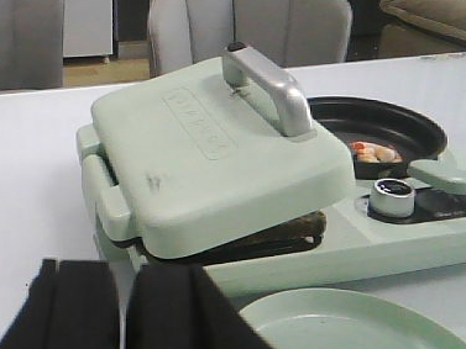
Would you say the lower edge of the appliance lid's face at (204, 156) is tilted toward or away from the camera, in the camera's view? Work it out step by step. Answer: Normal (right, down, forward): (-0.17, -0.80, -0.57)
Result: toward the camera
